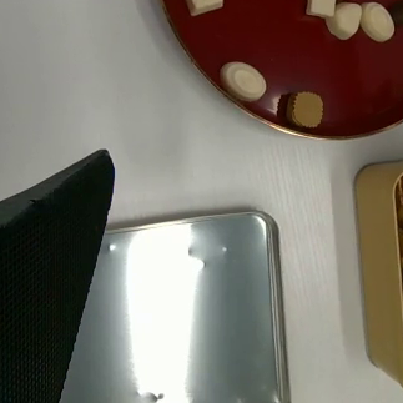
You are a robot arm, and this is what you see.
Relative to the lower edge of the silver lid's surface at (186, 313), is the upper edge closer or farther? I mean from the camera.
closer
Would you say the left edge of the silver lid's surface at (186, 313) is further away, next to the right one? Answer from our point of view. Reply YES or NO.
NO
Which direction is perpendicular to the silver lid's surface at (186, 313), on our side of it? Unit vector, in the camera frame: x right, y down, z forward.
x=0.23, y=0.15, z=-0.96
